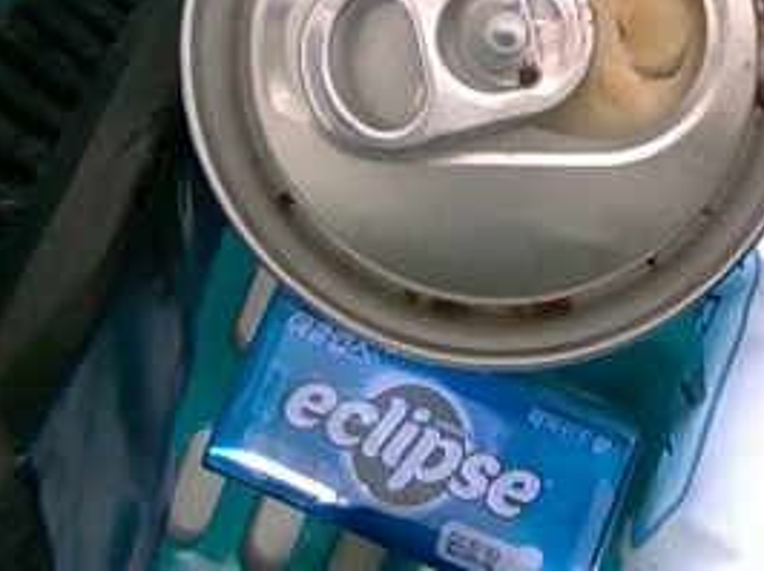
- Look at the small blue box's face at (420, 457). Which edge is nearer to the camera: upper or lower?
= Upper
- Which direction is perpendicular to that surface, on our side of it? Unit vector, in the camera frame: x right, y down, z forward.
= x=-0.13, y=0.10, z=-0.99
